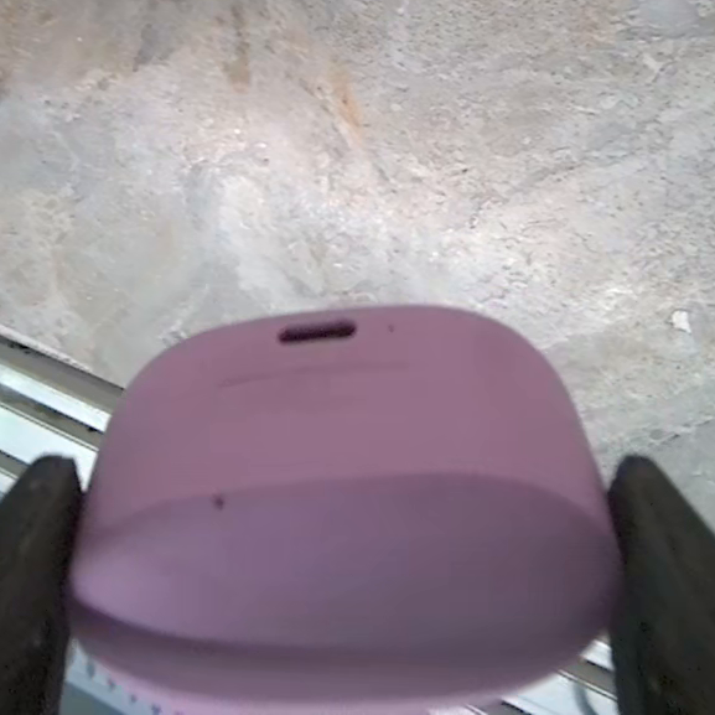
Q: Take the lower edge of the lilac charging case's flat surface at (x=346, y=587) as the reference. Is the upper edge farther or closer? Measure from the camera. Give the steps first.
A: Normal (right, down, forward): x=0.02, y=0.55, z=-0.84
Result: closer
